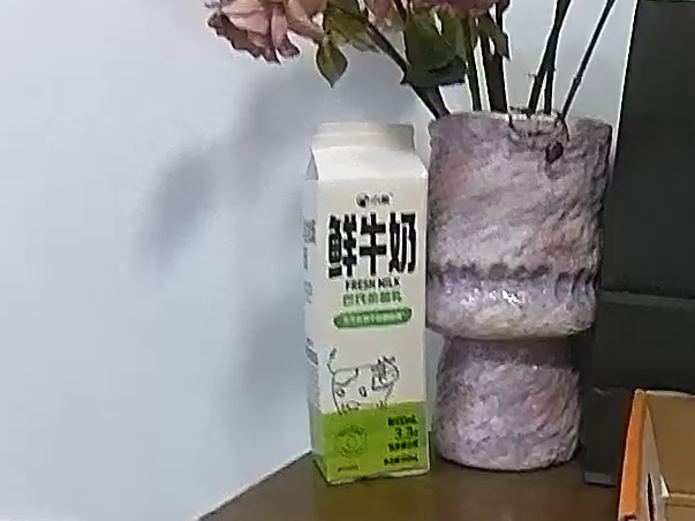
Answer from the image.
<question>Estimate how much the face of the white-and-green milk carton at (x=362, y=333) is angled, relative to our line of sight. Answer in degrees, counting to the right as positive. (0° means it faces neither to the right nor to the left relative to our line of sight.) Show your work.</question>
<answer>Normal (right, down, forward): (0.17, 0.04, -0.99)
Result: 11</answer>
